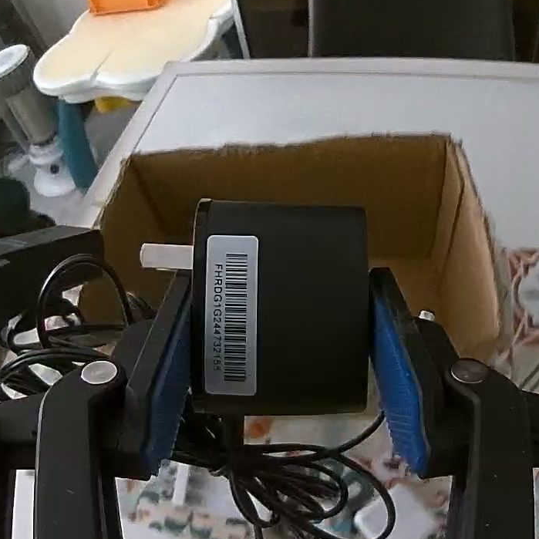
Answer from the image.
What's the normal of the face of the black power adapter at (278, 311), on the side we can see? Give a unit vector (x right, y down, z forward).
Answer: x=-0.02, y=-0.07, z=-1.00
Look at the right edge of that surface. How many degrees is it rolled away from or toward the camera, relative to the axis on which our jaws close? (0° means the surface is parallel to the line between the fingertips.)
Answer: 0 deg
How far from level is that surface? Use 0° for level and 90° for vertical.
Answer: 29 deg
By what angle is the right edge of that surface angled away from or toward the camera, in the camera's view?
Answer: 0 deg
